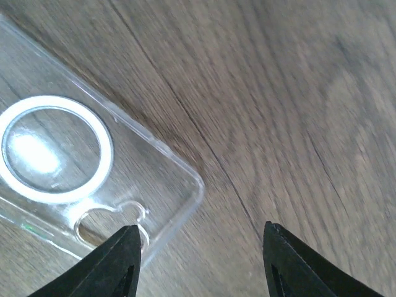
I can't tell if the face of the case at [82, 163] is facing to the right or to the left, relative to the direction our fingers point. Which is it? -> to the right
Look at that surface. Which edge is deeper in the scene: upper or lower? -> the lower edge
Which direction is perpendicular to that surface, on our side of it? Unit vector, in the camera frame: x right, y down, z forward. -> [0.20, 0.23, -0.95]
